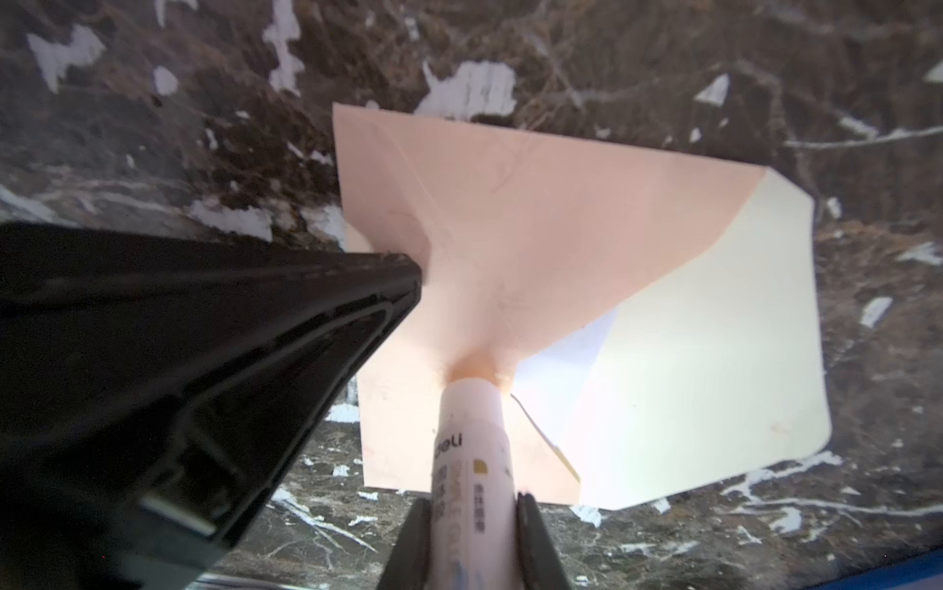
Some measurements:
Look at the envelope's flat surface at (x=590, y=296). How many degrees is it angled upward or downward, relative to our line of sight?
34 deg downward

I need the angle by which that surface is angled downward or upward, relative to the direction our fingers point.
5 deg downward

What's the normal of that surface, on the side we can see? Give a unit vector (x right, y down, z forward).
x=-0.03, y=0.53, z=-0.85

